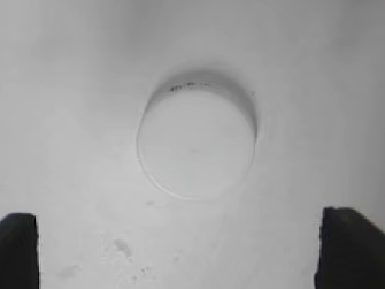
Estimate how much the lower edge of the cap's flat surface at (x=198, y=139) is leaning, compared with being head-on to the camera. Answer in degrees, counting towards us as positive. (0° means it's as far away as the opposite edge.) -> -19
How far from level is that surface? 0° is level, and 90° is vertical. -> 1 deg
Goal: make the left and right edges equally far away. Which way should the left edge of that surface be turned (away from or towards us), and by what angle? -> turn it towards us by 3 deg
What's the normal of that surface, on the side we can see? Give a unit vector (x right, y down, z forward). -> [-0.06, 0.33, -0.94]
